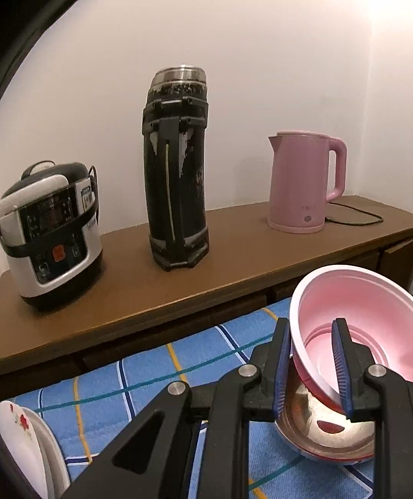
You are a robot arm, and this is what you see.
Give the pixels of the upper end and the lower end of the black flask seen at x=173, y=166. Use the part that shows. x=180, y=65 and x=183, y=268
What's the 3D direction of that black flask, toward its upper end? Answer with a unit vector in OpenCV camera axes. (-0.10, -0.92, -0.39)
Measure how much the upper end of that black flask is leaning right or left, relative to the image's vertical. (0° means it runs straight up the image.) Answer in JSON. {"direction": "left", "degrees": 1}
